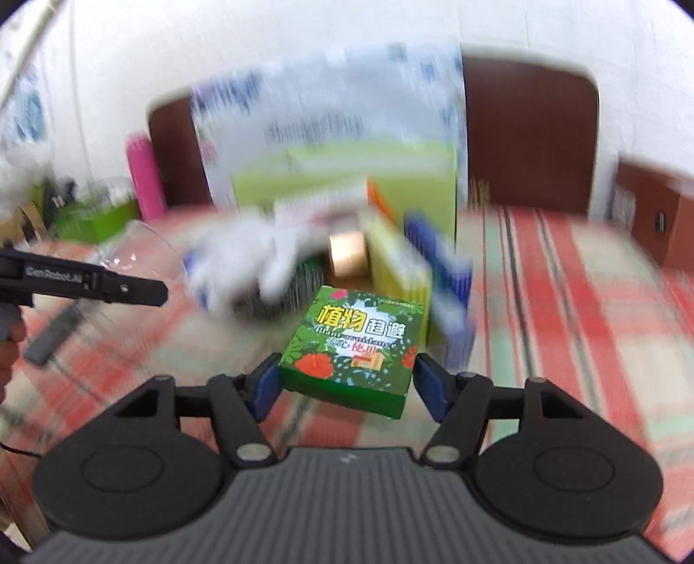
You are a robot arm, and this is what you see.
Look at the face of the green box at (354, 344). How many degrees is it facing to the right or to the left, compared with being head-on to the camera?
1 deg to the right.
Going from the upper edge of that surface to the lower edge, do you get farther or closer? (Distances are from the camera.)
Closer.
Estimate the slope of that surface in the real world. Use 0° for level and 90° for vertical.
7 deg.
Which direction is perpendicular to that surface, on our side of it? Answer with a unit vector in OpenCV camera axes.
(-0.01, -0.78, -0.62)
